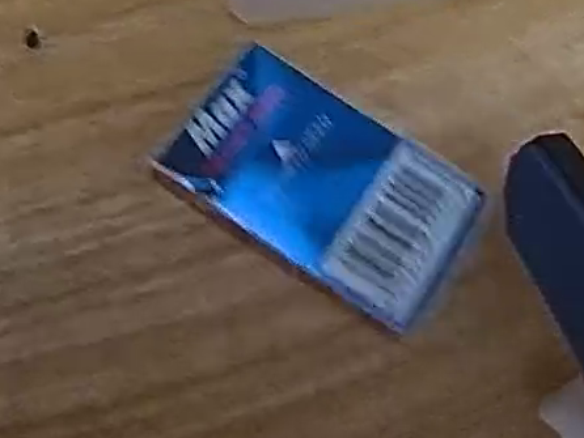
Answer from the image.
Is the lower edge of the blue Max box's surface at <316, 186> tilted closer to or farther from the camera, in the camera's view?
closer to the camera
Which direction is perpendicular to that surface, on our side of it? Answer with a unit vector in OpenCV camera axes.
(0.13, -0.23, -0.96)
